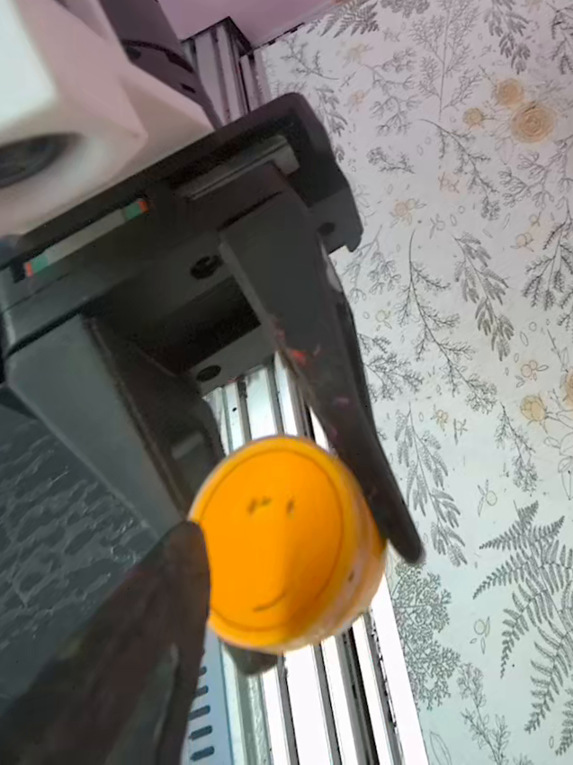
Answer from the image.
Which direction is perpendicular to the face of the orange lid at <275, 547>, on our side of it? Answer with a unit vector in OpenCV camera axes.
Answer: x=-0.25, y=-0.25, z=-0.94
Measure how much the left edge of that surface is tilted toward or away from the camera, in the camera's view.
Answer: Away from the camera by 15 deg.
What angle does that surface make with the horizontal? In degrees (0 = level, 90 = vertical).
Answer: 14 deg.
